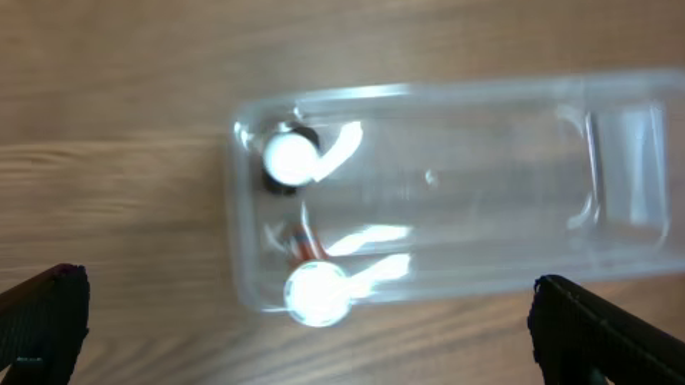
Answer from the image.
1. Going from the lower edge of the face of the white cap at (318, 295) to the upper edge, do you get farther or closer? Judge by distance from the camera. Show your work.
Normal (right, down, forward): x=0.08, y=0.11, z=-0.99
Result: Closer
